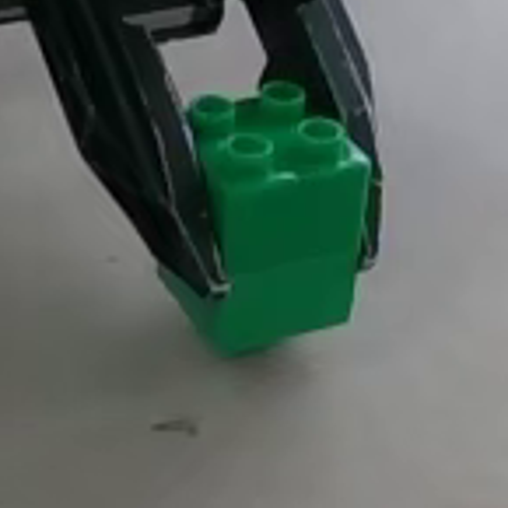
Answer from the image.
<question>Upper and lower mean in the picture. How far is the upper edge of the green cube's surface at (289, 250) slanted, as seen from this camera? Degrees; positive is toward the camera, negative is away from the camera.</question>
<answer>34</answer>
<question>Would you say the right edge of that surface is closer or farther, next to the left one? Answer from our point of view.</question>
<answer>farther</answer>
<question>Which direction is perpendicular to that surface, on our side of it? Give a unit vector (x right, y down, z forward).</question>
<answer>[0.35, 0.52, -0.78]</answer>
